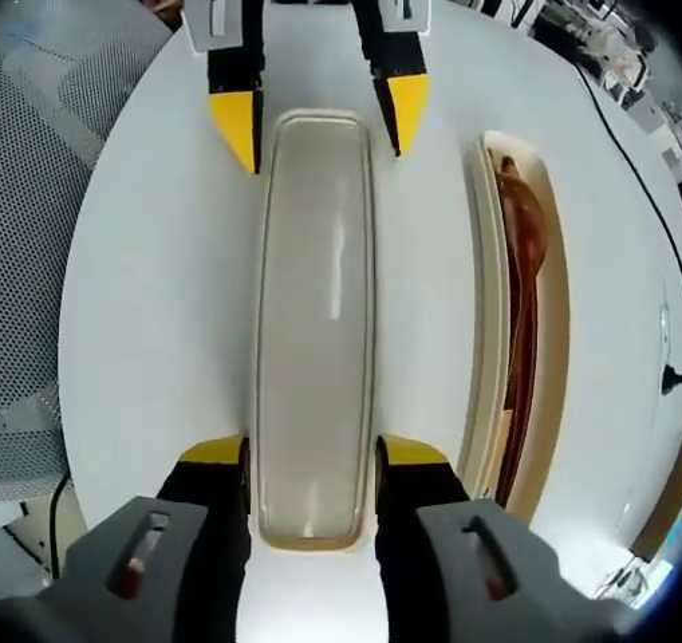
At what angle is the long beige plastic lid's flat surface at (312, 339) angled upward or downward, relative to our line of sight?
up by 1 degree

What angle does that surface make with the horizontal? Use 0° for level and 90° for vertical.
1 degree

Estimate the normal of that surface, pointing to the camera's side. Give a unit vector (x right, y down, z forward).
[0.10, -0.09, -0.99]

